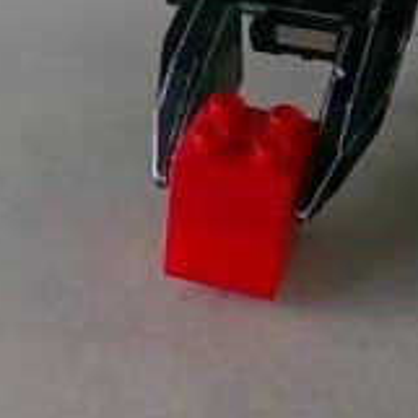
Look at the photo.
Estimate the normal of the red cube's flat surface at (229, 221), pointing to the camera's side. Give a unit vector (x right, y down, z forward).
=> (-0.29, 0.41, -0.87)
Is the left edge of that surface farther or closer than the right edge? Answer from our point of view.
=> farther
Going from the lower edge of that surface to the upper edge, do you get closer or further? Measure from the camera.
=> closer
